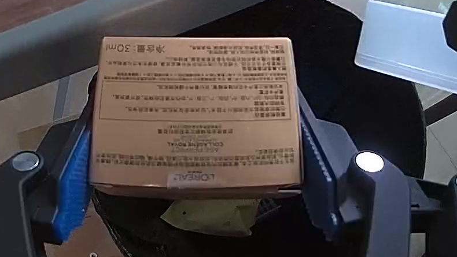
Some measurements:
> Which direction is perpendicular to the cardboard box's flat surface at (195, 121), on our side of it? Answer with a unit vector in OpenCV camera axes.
x=0.02, y=-0.27, z=-0.96
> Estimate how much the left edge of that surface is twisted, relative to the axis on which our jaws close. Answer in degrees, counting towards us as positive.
-4
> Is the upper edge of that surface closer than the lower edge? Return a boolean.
false
